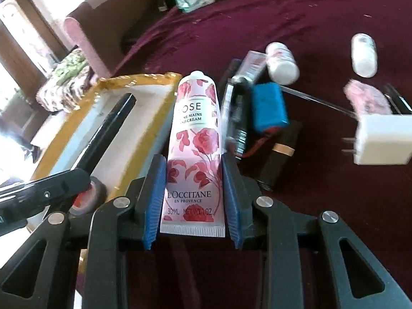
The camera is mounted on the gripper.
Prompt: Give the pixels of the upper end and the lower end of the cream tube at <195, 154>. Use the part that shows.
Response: <195, 71> and <194, 237>

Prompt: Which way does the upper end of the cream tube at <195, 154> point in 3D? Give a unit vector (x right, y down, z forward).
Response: (-0.01, -0.96, 0.28)

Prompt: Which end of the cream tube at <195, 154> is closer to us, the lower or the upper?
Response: Lower

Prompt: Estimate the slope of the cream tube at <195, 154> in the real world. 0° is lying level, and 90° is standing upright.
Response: 15 degrees

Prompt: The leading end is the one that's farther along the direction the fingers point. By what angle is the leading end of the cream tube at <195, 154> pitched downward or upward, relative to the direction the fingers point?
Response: 46 degrees up

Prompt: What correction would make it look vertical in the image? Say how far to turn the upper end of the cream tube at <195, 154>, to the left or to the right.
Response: Turn it 1 degree left

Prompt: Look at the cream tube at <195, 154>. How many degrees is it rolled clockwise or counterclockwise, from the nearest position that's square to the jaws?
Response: 1 degree CW

